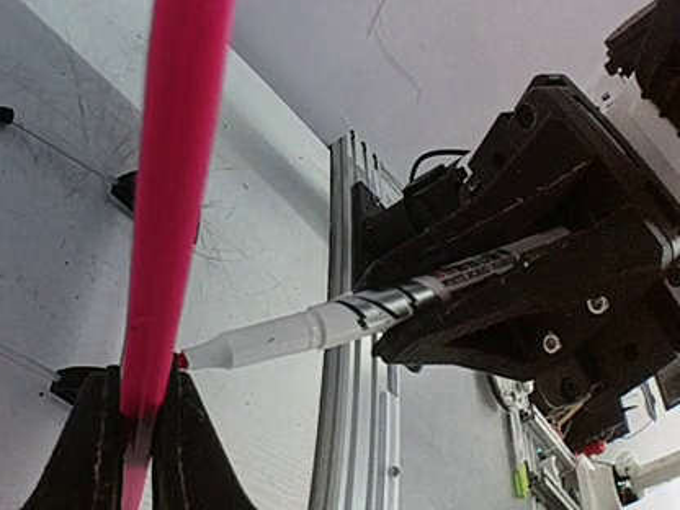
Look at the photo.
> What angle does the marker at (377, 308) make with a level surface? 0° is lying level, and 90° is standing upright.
32 degrees
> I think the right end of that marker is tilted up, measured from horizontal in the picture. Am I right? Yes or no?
yes
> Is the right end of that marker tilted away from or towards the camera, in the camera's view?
away
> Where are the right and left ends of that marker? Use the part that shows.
(567, 229) and (181, 366)
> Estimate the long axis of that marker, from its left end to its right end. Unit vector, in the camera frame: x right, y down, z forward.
[0.82, -0.21, 0.53]
